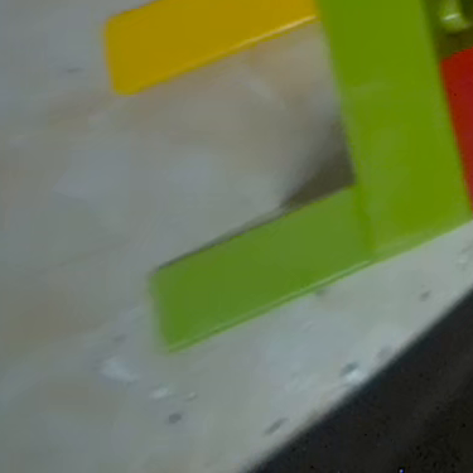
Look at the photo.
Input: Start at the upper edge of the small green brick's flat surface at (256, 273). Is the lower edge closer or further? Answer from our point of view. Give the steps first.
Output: Normal (right, down, forward): x=-0.63, y=0.29, z=-0.72
Result: Further.
